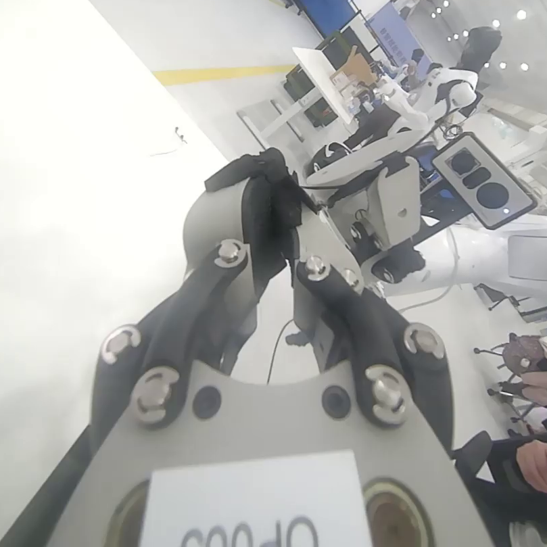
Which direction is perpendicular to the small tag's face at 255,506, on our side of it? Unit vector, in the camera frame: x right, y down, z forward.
[-0.04, -0.70, -0.72]
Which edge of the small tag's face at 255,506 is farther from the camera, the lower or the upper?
upper
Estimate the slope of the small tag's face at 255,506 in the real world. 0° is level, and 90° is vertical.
49°
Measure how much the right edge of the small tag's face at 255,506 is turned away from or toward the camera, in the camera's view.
5° toward
